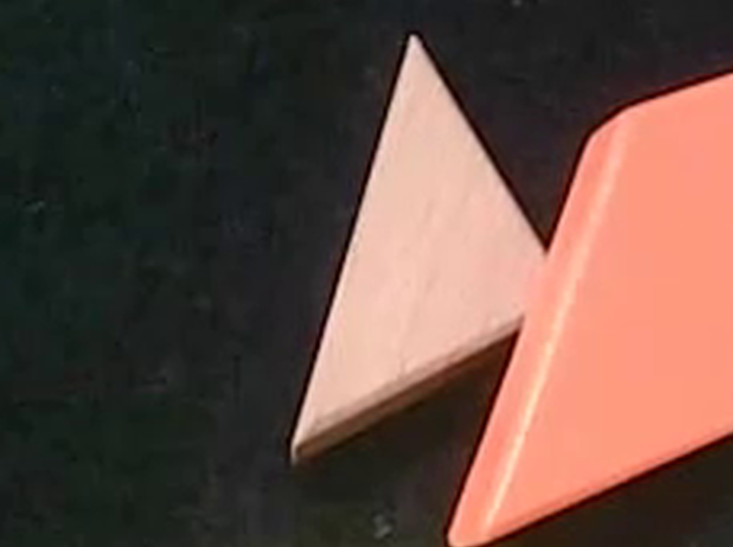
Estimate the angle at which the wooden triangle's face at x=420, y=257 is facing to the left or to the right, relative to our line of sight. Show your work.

Normal (right, down, forward): x=-0.05, y=-0.43, z=-0.90
Result: Left by 1°

